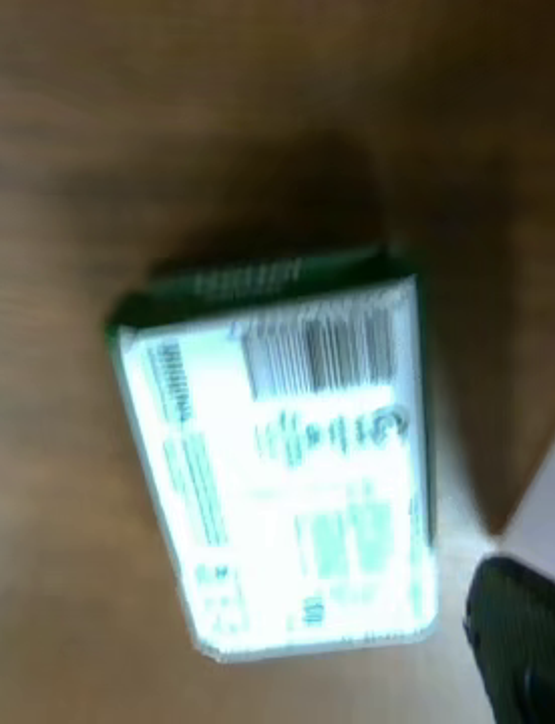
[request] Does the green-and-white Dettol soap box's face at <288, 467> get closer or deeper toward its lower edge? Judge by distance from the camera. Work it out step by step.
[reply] Normal (right, down, forward): [0.06, 0.44, -0.90]
Result: deeper
